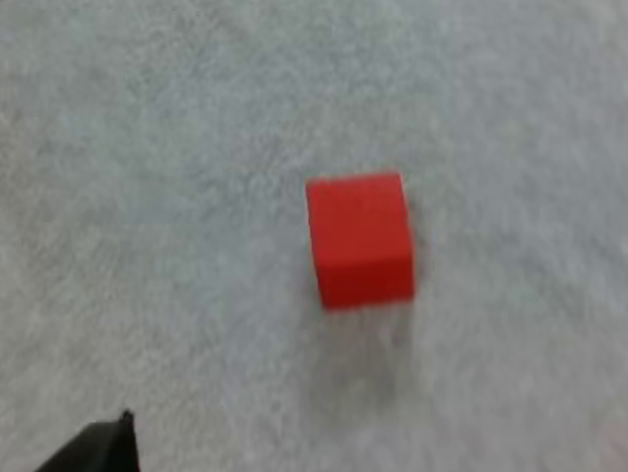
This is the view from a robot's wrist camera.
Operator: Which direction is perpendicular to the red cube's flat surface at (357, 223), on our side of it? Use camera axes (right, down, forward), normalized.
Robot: (-0.10, -0.47, -0.88)
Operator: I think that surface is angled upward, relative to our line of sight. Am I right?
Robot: Yes.
